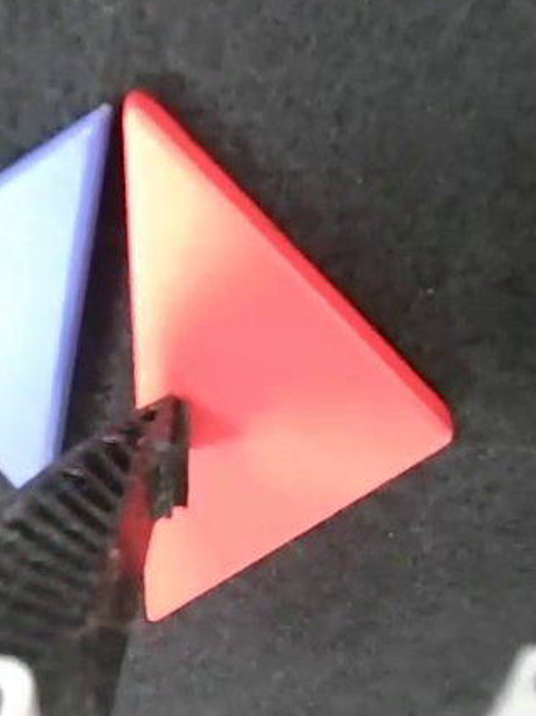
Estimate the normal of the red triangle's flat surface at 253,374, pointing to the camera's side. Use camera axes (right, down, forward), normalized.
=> (-0.01, 0.52, -0.85)
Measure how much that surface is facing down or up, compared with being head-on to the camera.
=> Down by 33°
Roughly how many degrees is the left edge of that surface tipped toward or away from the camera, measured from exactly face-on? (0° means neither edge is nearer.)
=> Away by 2°
